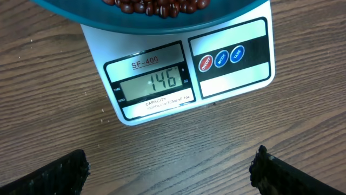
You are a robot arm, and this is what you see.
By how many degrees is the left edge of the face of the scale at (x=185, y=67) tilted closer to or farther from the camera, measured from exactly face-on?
9 deg closer
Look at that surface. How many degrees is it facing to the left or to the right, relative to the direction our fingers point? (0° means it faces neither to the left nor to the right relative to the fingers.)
5 deg right
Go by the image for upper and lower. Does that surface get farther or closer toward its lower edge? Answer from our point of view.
farther
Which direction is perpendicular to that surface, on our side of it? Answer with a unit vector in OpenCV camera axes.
x=0.09, y=0.33, z=-0.94
